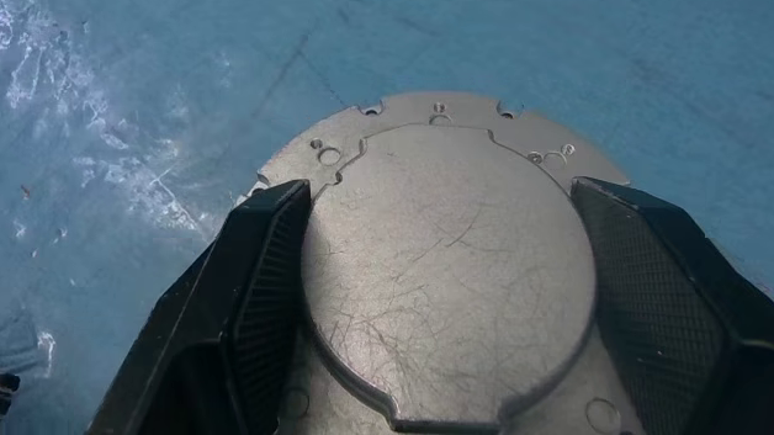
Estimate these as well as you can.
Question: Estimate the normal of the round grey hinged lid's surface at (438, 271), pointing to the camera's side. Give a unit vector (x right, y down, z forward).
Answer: (-0.05, -0.53, -0.85)

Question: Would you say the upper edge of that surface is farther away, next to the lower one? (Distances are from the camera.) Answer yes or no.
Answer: Yes.

